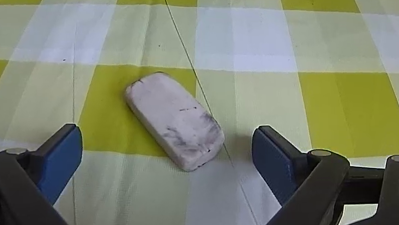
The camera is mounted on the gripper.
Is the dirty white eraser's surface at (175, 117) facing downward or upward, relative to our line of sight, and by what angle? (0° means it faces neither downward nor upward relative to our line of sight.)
Up by 35°.
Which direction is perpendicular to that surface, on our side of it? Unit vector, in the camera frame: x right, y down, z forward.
[0.01, -0.59, -0.81]
